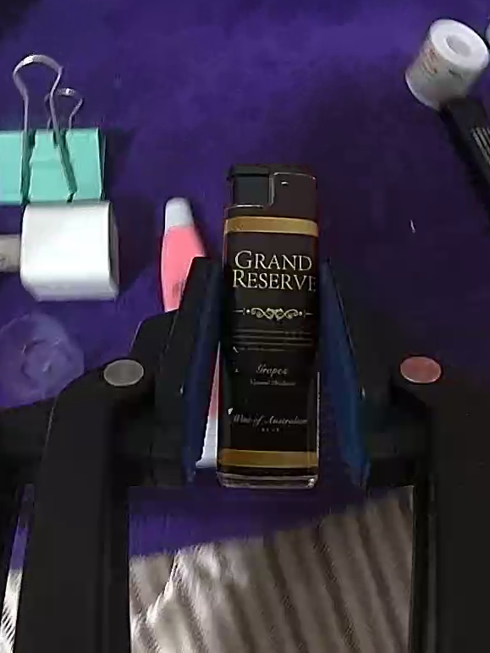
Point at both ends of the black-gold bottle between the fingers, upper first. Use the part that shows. (x=269, y=166) and (x=268, y=487)
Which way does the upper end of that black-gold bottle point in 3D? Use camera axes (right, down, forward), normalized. [0.01, -1.00, 0.08]
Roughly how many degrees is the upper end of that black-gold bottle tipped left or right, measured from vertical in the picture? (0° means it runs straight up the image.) 0 degrees.
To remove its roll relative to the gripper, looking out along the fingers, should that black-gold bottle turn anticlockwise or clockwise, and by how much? 0 degrees.
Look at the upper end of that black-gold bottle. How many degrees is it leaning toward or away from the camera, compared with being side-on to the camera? Away by 5 degrees.
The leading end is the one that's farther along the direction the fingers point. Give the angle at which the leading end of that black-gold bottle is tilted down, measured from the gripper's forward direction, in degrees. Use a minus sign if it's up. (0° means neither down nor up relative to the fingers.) -50
